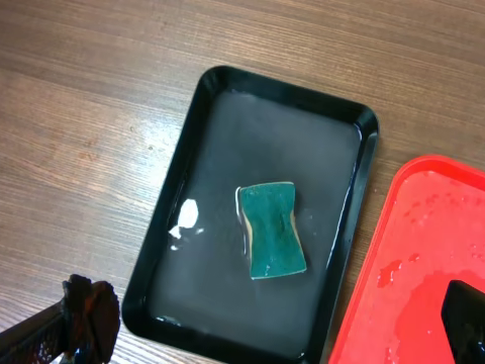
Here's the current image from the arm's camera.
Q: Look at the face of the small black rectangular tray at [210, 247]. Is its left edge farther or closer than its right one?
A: Farther
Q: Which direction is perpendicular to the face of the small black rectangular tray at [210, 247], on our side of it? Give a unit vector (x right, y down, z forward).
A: (-0.11, -0.15, -0.98)
